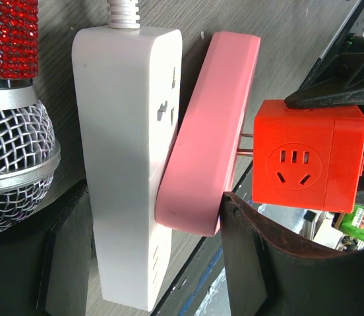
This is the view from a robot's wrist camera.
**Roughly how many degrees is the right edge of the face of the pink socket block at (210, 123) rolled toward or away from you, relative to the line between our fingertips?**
Toward me by 5 degrees

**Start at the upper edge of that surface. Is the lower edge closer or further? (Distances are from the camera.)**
Closer

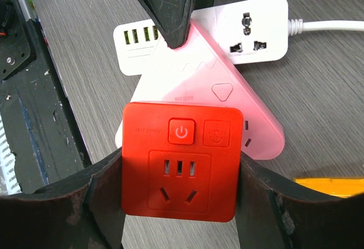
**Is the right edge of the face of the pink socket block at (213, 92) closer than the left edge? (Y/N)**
Y

